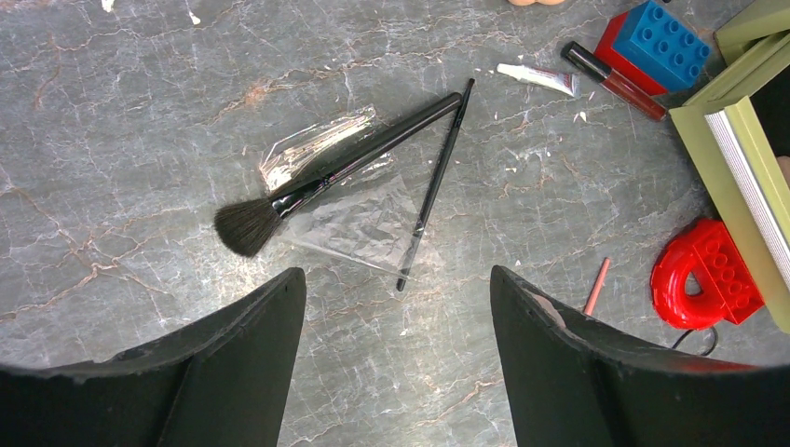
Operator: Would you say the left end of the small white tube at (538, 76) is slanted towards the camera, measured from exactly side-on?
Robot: yes
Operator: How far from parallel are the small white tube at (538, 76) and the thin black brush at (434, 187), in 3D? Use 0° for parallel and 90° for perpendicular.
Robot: 78°
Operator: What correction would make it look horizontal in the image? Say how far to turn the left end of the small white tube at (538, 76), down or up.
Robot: turn it 12° down
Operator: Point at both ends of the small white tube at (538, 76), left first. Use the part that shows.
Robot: (496, 67) and (582, 86)
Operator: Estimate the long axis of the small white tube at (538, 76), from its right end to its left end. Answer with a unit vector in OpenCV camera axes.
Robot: x=-0.97, y=-0.10, z=-0.22
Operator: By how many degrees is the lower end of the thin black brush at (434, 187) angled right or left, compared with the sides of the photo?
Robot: 19° left
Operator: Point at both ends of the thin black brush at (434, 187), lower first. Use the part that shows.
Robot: (397, 290) and (472, 78)
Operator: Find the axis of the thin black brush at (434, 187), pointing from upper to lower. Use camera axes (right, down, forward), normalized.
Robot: x=-0.33, y=0.94, z=0.08
